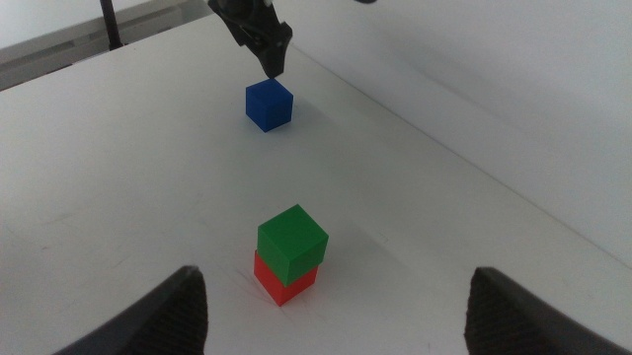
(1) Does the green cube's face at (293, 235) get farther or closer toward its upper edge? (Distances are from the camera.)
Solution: farther
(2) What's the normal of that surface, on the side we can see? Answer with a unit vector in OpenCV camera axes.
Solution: [0.11, -0.61, -0.78]
